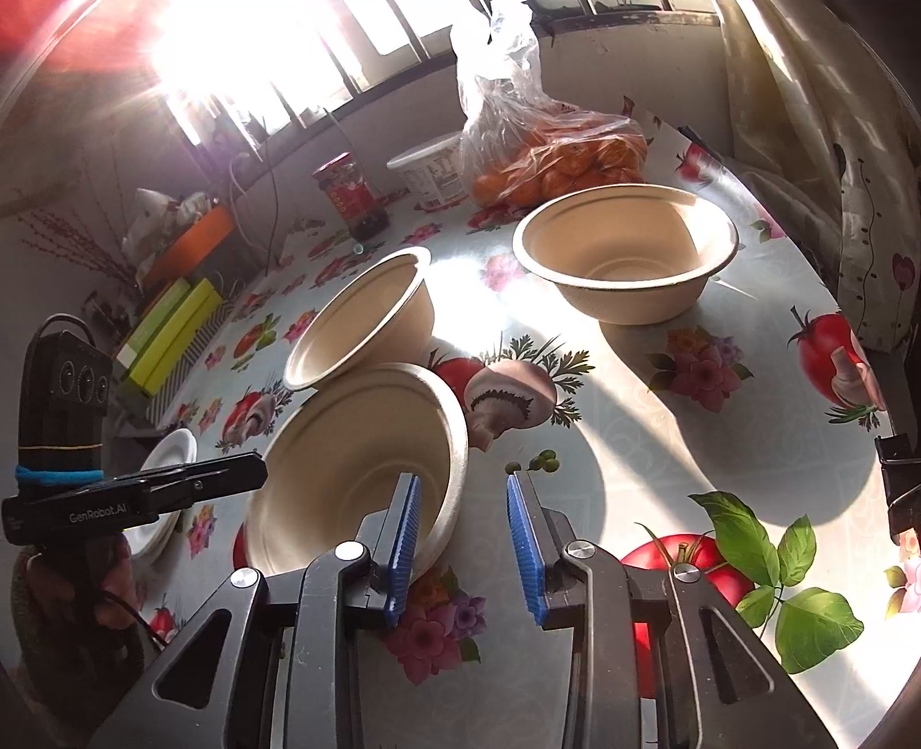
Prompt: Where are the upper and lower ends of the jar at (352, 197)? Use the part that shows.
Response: (330, 160) and (374, 235)

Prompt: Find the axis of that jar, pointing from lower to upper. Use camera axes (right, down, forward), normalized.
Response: x=-0.37, y=-0.65, z=-0.67

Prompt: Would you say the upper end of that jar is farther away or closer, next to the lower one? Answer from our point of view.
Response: Closer.

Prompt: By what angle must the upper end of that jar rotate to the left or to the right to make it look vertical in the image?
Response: Turn it 31° right.

